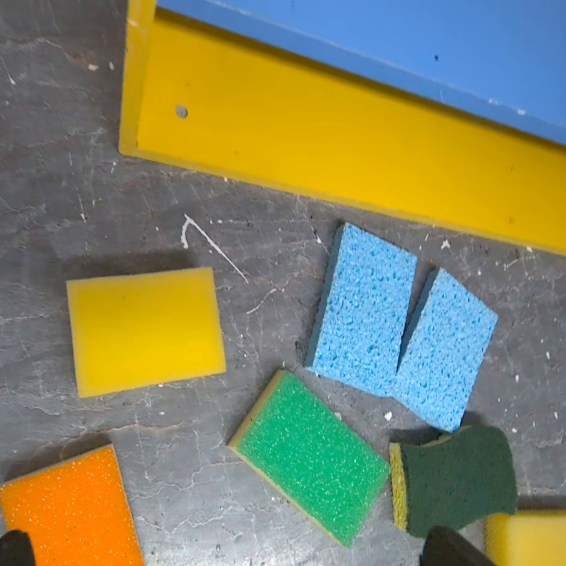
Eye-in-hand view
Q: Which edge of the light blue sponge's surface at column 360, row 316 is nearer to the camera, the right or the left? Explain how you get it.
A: Normal (right, down, forward): (0.41, -0.22, -0.88)
Result: the left edge
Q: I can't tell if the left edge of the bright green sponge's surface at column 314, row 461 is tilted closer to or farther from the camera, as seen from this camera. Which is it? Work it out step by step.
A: Normal (right, down, forward): (0.41, -0.23, -0.88)
Result: closer to the camera
